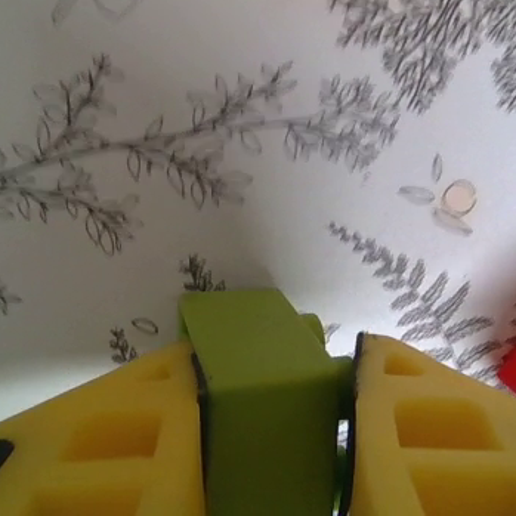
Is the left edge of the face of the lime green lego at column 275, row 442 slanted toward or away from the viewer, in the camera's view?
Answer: Toward
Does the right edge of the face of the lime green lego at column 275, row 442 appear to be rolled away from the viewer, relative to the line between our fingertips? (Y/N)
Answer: Y
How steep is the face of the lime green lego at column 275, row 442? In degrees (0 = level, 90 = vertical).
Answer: 6 degrees
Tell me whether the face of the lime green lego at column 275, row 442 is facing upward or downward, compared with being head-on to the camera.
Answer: Down
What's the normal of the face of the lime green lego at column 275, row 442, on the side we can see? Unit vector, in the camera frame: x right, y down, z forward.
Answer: [0.29, 0.33, -0.90]
